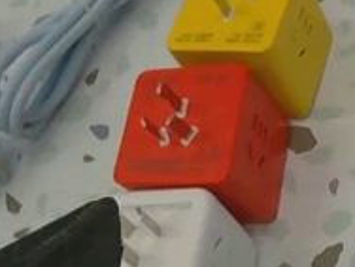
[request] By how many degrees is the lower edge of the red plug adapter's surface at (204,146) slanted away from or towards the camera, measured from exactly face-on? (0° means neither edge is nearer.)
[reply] towards by 26 degrees
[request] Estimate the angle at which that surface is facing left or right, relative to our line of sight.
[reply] left by 29 degrees
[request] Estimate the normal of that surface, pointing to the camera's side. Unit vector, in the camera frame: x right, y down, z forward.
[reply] [-0.48, -0.40, -0.78]
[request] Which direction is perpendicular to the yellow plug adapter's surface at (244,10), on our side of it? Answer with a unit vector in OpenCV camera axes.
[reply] [-0.45, -0.52, -0.73]
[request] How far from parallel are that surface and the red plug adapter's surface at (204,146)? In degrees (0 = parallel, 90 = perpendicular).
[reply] 8 degrees
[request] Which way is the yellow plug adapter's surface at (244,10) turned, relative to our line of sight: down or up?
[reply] up
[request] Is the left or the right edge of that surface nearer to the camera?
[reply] right
